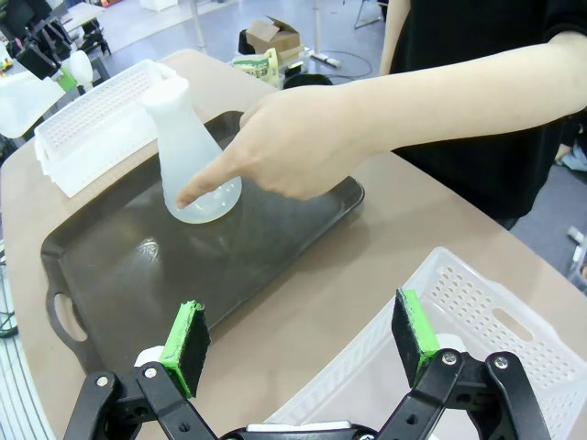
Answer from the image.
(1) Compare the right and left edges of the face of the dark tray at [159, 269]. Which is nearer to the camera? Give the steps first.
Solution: Normal (right, down, forward): [-0.07, -0.60, -0.80]
Result: the right edge
